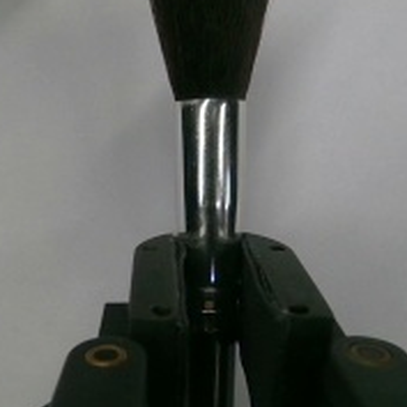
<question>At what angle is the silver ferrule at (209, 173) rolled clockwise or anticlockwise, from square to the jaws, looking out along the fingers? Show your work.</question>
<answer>Ends: upper (213, 100); lower (205, 244)
Axis, lower to upper (right, down, forward): [0.05, -1.00, -0.02]
Fingers: [-0.08, -0.22, 0.97]
Result: 3° clockwise</answer>
